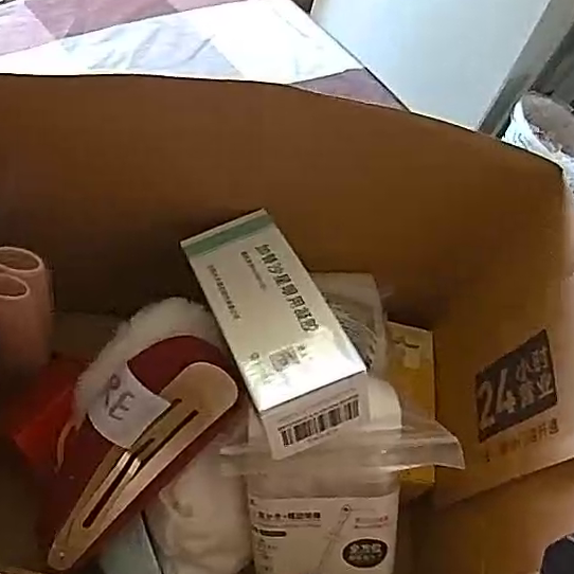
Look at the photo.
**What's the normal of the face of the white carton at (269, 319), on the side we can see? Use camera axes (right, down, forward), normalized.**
x=-0.14, y=-0.69, z=-0.71

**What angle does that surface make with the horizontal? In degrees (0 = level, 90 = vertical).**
27°.

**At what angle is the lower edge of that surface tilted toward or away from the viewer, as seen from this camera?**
42° toward the viewer.

